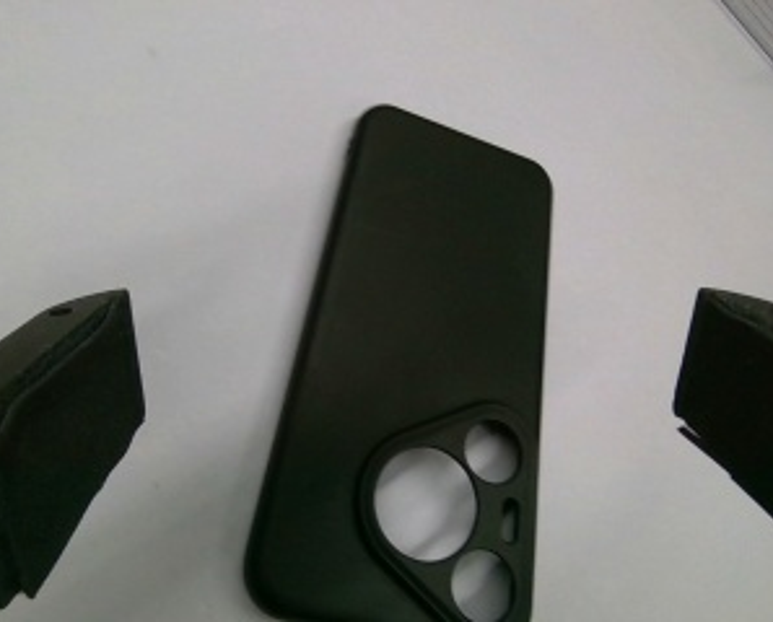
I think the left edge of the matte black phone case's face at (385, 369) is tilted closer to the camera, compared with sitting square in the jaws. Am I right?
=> yes
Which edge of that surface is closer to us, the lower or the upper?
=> lower
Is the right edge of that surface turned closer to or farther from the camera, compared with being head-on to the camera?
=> farther
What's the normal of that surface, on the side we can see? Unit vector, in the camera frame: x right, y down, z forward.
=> x=0.33, y=-0.36, z=-0.87
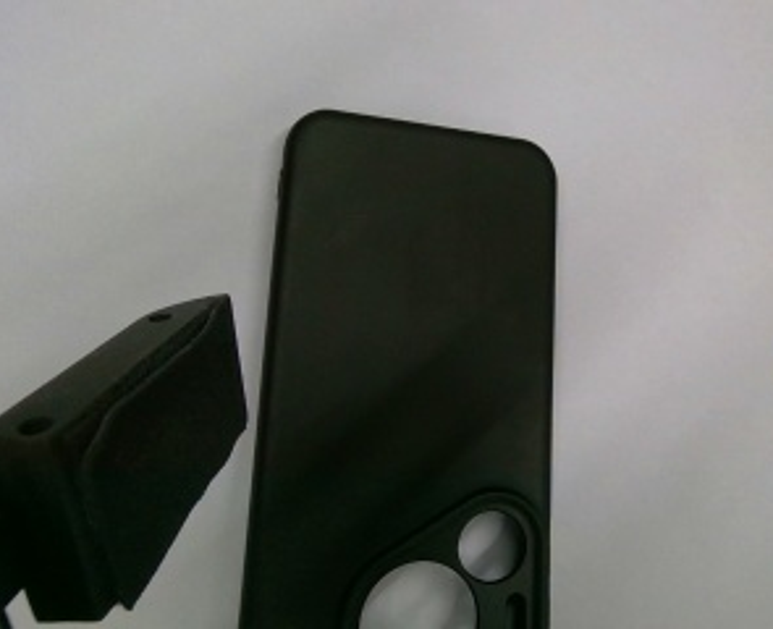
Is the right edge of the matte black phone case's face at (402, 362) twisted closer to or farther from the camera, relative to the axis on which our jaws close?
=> farther
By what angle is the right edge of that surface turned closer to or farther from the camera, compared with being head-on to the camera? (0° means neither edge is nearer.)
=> farther by 7 deg
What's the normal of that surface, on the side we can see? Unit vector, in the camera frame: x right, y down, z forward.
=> x=0.09, y=-0.14, z=-0.99
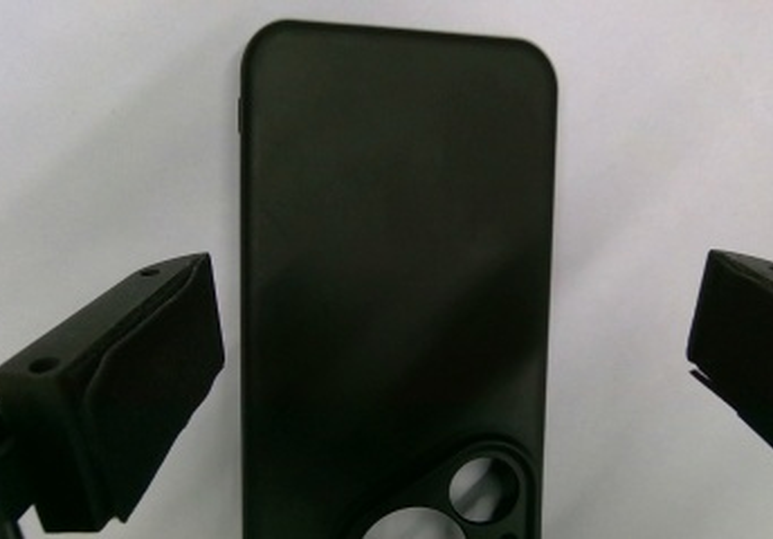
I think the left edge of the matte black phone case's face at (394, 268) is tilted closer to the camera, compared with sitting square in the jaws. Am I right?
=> yes
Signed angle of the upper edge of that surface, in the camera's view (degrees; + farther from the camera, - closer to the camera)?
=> -4
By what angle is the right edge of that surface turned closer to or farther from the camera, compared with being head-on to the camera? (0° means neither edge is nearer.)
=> farther by 5 deg
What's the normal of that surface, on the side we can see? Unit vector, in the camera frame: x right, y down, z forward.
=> x=0.07, y=0.07, z=-0.99
